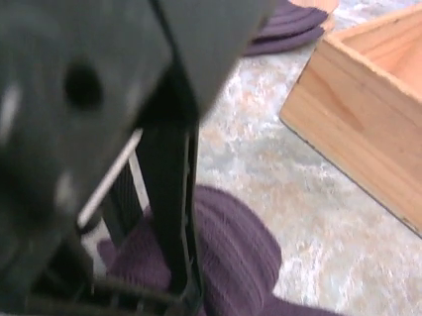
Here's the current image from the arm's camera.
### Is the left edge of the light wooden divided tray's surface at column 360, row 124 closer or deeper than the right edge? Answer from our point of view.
Deeper

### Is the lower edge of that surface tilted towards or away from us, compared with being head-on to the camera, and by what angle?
17 deg away from us

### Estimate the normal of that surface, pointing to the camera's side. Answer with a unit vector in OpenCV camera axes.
(-0.70, 0.31, -0.64)

